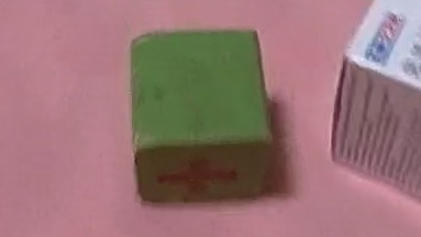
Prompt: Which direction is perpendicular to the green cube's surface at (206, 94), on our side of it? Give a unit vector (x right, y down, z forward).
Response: (0.03, -0.52, -0.85)

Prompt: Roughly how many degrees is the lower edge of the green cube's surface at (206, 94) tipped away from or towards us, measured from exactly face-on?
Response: 34 degrees towards

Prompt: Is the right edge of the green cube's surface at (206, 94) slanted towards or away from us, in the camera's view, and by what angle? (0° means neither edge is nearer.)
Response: 2 degrees away

